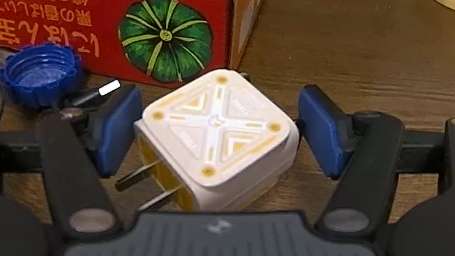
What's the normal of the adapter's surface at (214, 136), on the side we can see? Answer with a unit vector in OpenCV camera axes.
[0.07, -0.66, -0.75]

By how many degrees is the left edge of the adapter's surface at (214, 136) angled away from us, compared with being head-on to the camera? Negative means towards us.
-4

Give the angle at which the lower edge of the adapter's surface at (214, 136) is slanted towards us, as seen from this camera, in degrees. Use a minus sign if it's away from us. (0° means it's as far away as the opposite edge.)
40

